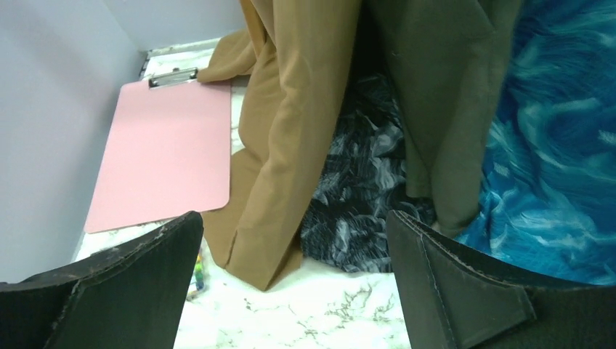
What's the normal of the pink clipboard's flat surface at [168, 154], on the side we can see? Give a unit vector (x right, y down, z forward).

(-0.15, -0.52, -0.84)

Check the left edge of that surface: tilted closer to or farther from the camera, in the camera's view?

Farther.

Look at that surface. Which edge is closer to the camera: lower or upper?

Lower.

